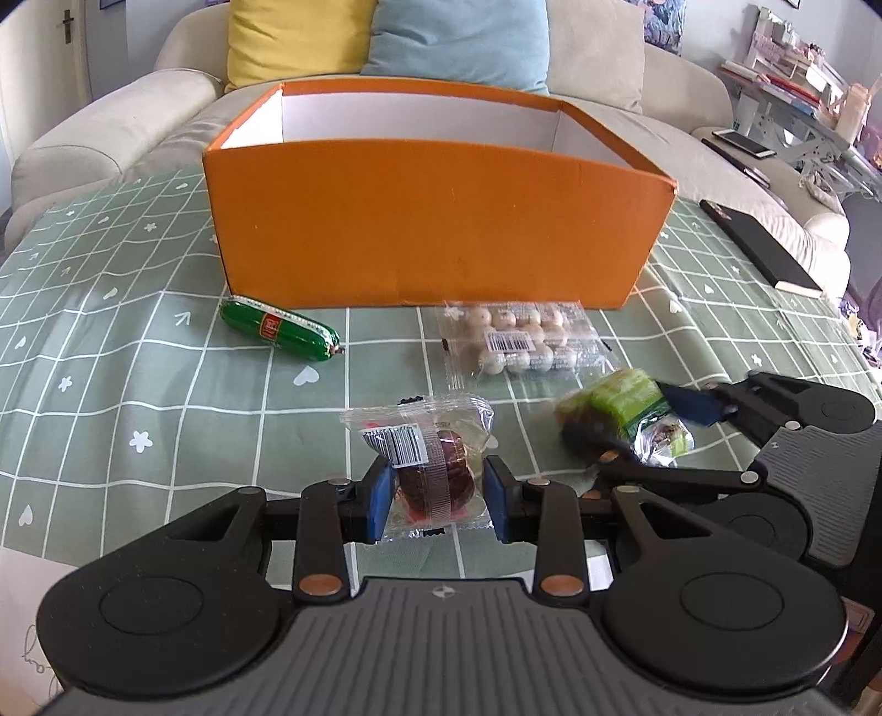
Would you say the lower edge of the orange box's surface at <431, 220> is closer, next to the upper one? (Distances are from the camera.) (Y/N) N
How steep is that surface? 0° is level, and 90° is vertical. 90 degrees
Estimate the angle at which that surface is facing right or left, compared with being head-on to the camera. 7 degrees right
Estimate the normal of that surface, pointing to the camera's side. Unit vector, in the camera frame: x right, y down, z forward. (0.12, 0.75, -0.65)
